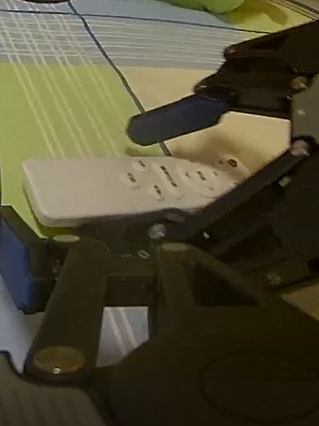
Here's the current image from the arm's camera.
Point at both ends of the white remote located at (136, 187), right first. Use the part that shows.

(247, 177) and (23, 194)

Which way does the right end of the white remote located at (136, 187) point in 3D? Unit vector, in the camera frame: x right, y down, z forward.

(0.83, -0.07, 0.55)

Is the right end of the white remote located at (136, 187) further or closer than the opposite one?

further

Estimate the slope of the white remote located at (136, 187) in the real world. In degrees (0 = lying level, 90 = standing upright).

1°

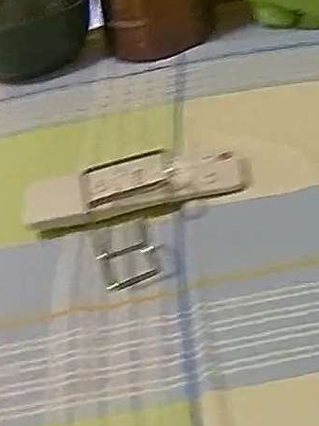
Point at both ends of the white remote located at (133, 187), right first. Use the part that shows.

(246, 166) and (22, 212)

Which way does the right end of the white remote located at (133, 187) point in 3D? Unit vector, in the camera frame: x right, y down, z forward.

(0.98, -0.17, -0.04)

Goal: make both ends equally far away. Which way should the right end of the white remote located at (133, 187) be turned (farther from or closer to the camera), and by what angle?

turn it 4° farther from the camera

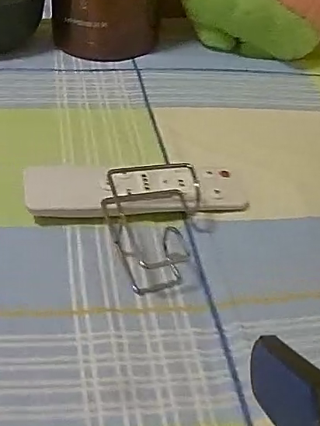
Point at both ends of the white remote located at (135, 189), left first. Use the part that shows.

(23, 193) and (247, 186)

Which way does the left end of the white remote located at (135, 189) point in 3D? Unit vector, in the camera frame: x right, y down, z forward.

(-0.96, 0.04, -0.28)

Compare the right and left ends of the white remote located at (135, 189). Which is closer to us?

the left end

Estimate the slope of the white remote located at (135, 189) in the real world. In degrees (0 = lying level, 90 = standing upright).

3°

